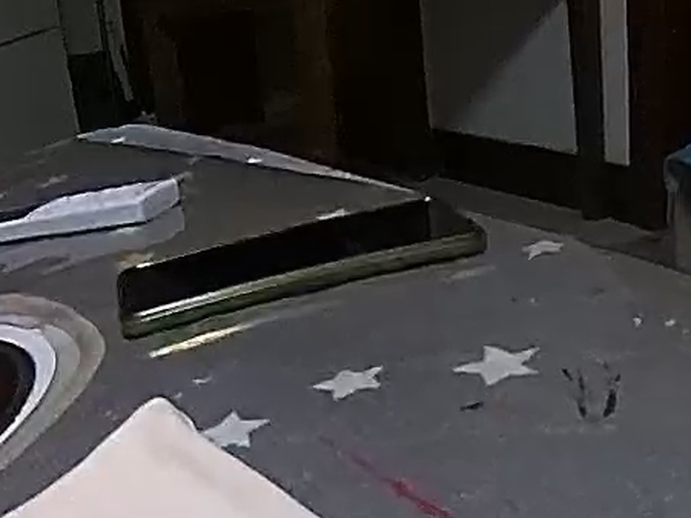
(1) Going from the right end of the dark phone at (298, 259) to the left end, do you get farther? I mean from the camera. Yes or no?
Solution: no
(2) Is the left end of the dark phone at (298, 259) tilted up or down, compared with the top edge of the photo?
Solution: down
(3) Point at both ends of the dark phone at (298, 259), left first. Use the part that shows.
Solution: (117, 308) and (481, 219)
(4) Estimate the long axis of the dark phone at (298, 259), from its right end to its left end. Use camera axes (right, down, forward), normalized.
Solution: (-0.96, 0.20, -0.18)
